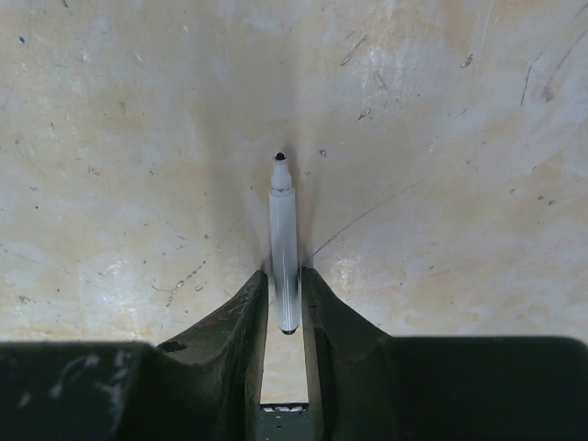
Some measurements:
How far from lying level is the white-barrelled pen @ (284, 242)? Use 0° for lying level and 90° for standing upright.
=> 1 degree
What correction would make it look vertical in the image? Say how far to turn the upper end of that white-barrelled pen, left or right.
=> Turn it right by 3 degrees
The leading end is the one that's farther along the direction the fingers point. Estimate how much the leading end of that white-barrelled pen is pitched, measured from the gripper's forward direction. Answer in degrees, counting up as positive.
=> 74
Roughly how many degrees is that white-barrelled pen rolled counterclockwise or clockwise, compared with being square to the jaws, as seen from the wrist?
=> Counterclockwise by 2 degrees
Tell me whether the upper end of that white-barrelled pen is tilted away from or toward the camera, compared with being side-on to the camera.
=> Toward
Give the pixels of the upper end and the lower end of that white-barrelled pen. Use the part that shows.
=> (280, 153) and (288, 334)
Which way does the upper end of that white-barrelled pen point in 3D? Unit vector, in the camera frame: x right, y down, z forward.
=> x=-0.02, y=-0.83, z=-0.56
